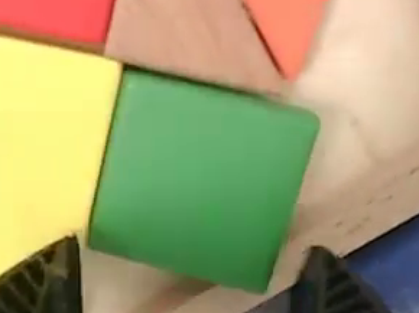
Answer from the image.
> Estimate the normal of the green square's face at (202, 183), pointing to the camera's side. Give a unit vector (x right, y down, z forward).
[0.11, 0.27, -0.96]
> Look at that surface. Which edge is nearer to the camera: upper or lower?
upper
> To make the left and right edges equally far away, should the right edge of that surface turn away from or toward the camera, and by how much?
turn it 6° toward the camera
